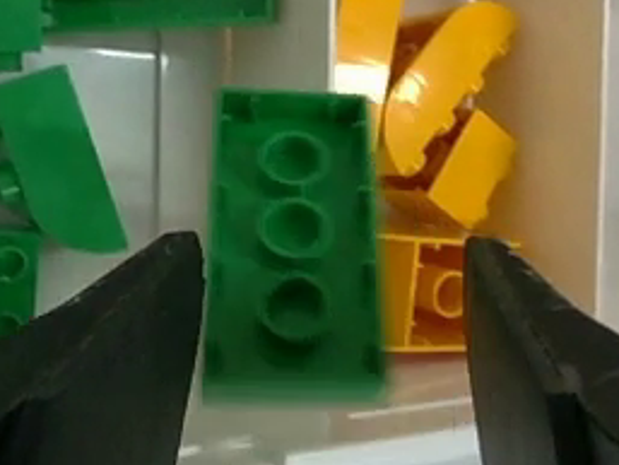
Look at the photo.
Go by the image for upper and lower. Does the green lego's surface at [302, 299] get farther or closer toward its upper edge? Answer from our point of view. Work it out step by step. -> Normal (right, down, forward): [0.03, -0.44, -0.90]
Result: farther
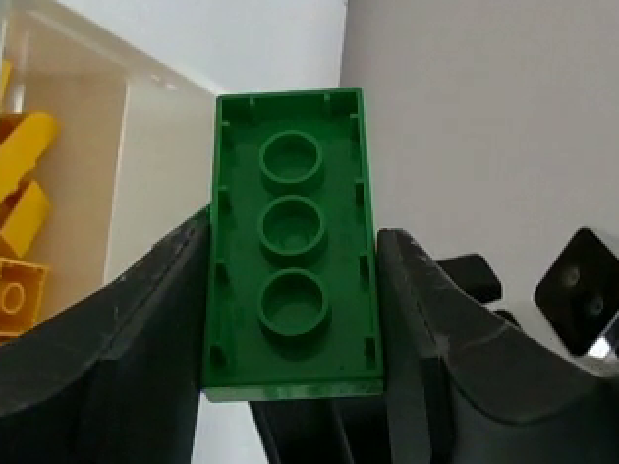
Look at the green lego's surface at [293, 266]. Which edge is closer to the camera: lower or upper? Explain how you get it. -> Normal (right, down, forward): [-0.09, -0.55, -0.83]
Result: lower
